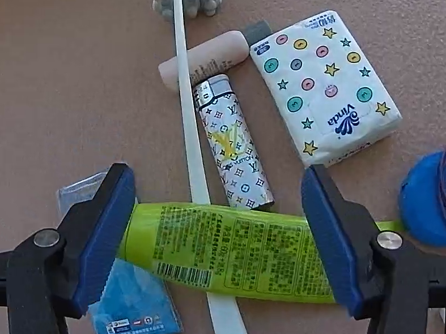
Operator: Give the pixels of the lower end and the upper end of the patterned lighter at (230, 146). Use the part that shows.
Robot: (252, 213) and (208, 78)
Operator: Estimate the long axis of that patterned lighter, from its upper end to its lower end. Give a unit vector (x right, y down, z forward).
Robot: (0.28, 0.92, -0.27)
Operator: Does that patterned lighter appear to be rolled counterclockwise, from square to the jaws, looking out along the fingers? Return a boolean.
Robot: true
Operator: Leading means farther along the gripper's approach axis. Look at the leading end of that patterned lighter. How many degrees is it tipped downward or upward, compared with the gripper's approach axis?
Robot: upward by 45°
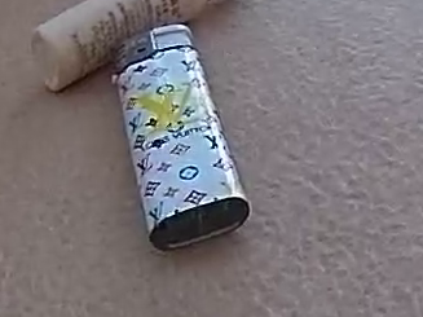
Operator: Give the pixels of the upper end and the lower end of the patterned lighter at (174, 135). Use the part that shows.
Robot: (149, 30) and (204, 241)
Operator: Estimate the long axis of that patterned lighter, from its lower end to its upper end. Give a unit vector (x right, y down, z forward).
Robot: (-0.22, -0.60, 0.77)
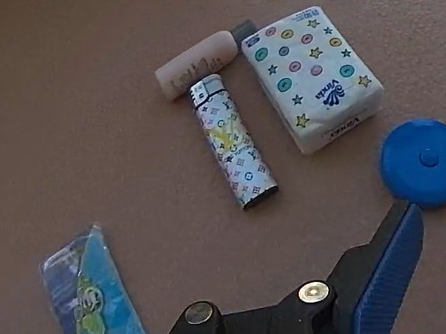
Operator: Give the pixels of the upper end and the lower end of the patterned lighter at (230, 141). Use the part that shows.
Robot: (201, 79) and (262, 200)
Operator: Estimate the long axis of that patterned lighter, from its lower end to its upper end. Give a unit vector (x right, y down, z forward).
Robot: (-0.42, -0.77, 0.47)
